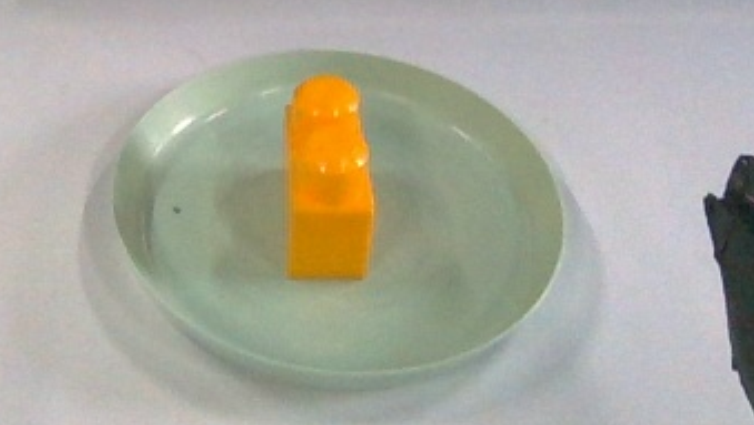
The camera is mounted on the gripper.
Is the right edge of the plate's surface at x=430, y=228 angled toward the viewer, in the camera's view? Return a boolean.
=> false
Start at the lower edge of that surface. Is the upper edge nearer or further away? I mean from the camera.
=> further away
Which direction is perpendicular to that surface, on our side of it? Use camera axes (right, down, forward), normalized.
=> [0.10, -0.70, -0.71]
